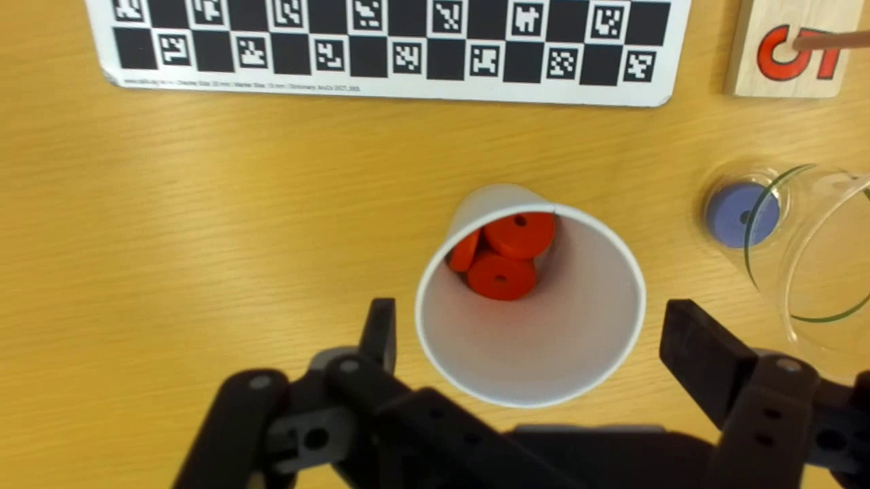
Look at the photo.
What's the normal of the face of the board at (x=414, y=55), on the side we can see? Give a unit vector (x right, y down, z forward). x=-0.01, y=0.39, z=-0.92
